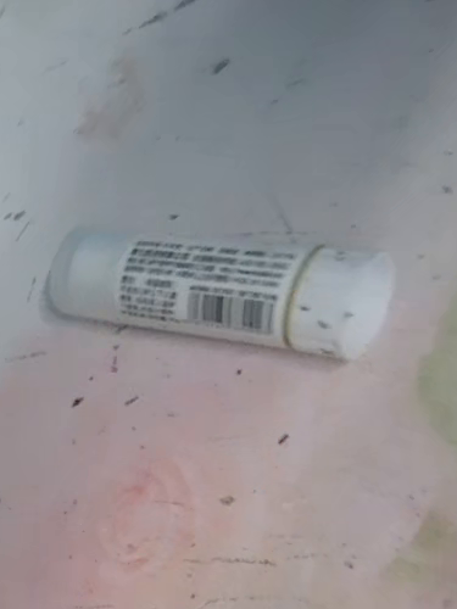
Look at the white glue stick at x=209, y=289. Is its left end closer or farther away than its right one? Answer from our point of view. farther away
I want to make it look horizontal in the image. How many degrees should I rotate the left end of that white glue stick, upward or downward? turn it 7° down
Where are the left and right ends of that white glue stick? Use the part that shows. x=50, y=269 and x=387, y=311
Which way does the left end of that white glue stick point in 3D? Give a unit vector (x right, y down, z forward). x=-0.87, y=-0.18, z=0.46
